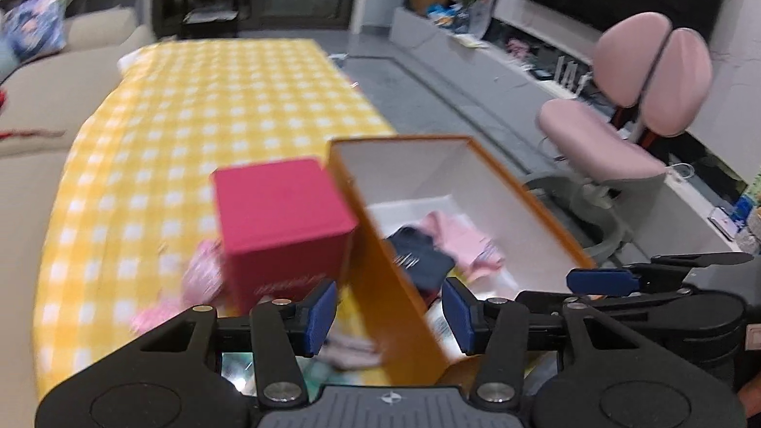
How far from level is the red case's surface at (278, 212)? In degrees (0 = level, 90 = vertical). 1 degree.
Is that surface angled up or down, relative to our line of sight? Up.
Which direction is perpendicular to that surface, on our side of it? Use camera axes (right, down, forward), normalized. x=0.18, y=-0.73, z=-0.66
